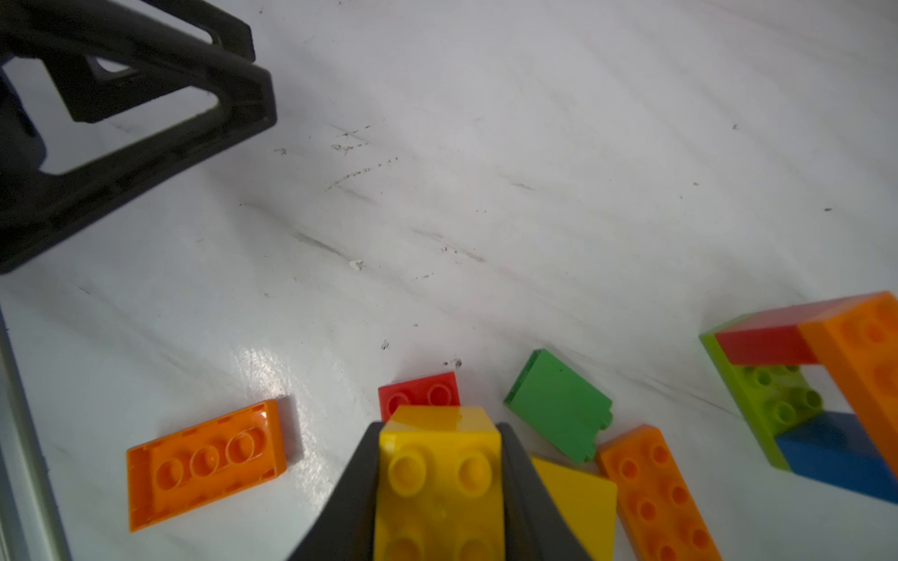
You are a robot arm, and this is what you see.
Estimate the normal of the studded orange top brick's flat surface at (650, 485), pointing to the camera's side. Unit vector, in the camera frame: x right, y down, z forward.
(0.05, -0.25, -0.97)

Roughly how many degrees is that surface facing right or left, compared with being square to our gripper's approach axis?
2 deg right.

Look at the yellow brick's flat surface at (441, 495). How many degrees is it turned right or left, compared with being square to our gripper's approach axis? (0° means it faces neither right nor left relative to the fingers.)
1 deg right.

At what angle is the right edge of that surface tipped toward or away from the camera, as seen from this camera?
1 deg away.

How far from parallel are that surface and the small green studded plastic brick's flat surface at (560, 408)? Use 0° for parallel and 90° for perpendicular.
1 deg.

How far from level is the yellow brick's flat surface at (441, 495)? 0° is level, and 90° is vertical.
1 deg.

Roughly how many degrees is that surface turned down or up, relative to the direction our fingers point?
42 deg up.

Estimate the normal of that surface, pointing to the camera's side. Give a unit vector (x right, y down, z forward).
(0.04, -0.23, -0.97)

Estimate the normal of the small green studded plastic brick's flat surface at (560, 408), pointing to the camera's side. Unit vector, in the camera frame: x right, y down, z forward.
(0.04, -0.24, -0.97)

